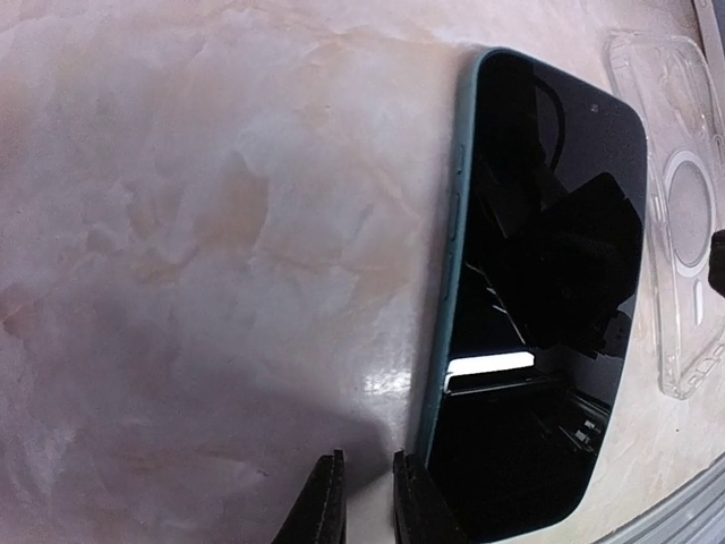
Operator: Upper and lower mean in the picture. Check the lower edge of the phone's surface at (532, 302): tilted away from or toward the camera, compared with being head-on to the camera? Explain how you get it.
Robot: Normal (right, down, forward): [0.23, 0.11, -0.97]
Result: away
